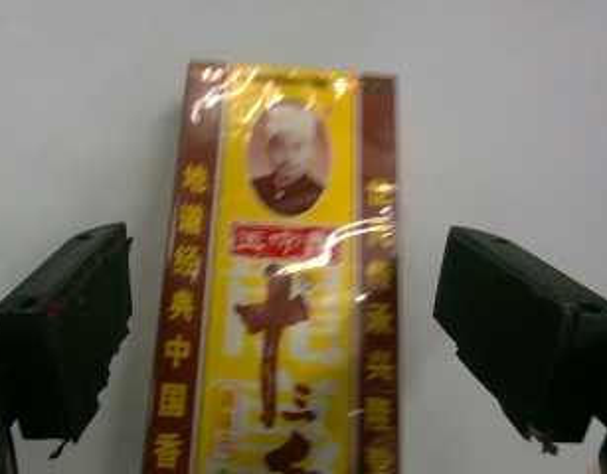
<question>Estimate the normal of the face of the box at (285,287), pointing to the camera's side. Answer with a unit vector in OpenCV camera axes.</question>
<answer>x=0.16, y=-0.25, z=-0.96</answer>
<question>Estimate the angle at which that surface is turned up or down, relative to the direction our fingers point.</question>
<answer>Up by 32 deg.</answer>
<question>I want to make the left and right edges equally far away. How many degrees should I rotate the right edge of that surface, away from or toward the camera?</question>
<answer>Turn it toward the camera by 7 deg.</answer>
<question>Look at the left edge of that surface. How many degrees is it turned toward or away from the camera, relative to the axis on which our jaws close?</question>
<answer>Toward by 2 deg.</answer>
